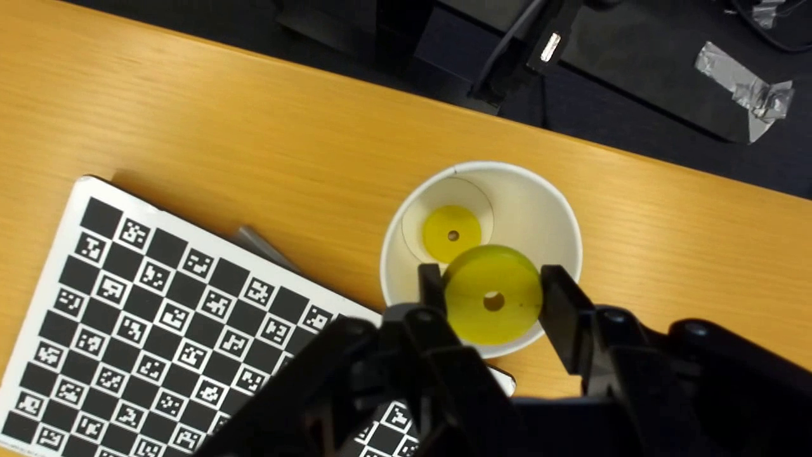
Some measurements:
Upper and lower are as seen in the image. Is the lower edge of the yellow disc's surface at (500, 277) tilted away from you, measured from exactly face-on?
yes
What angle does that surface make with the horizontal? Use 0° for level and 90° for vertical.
11°
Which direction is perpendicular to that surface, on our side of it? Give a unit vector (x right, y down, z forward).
(0.01, 0.37, -0.93)
